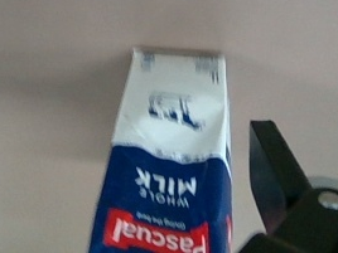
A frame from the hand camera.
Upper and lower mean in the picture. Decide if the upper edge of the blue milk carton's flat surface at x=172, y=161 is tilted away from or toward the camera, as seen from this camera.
Away from the camera
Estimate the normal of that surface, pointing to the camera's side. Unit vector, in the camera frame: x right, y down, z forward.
[0.03, -0.74, -0.67]
